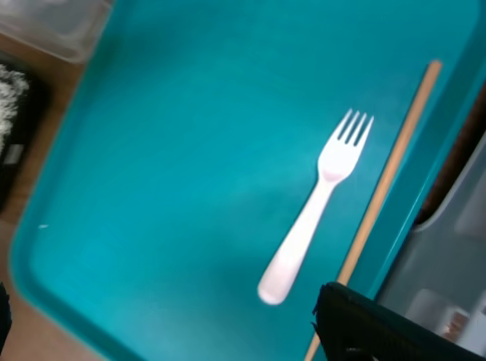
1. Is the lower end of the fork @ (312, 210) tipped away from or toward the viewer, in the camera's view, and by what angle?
Toward by 2 degrees.
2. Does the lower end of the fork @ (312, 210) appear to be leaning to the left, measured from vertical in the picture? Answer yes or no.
Yes.
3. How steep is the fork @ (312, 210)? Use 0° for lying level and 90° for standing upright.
0 degrees.
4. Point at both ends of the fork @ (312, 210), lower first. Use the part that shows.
(266, 303) and (361, 112)
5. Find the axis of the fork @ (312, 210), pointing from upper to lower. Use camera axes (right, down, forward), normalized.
(-0.43, 0.90, -0.03)
